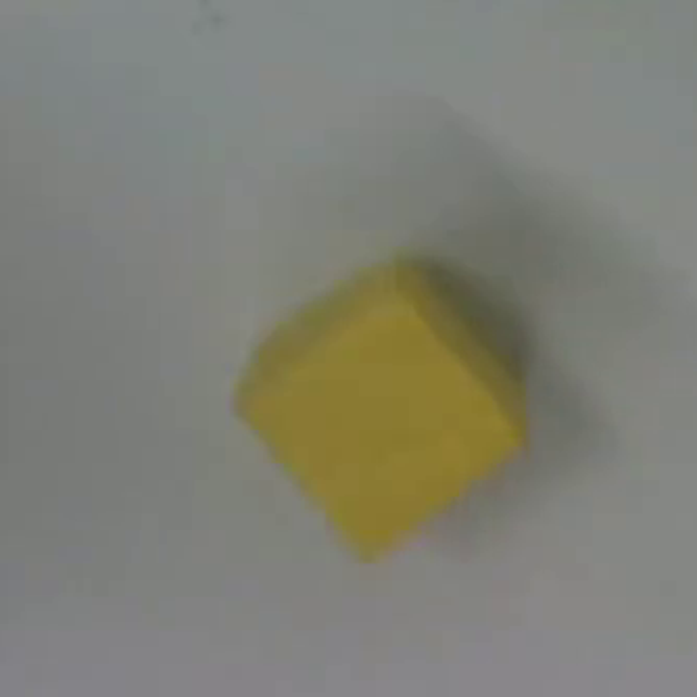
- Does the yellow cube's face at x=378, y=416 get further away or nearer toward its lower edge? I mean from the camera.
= further away
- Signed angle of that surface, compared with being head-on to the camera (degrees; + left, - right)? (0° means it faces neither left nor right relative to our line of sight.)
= 2
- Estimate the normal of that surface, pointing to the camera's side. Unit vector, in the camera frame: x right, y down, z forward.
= x=-0.05, y=0.25, z=-0.97
